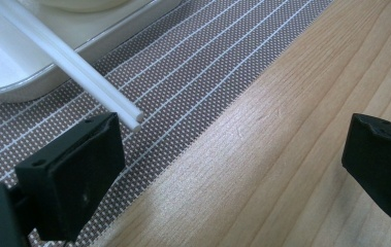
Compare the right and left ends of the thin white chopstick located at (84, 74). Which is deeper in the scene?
Left.
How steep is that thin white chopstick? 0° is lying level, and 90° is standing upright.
1°.
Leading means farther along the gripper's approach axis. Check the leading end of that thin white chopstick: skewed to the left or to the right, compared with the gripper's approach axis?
Left.
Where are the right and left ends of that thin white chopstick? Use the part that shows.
(142, 126) and (0, 0)
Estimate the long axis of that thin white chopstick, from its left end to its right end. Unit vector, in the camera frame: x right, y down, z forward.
x=0.73, y=0.59, z=-0.35
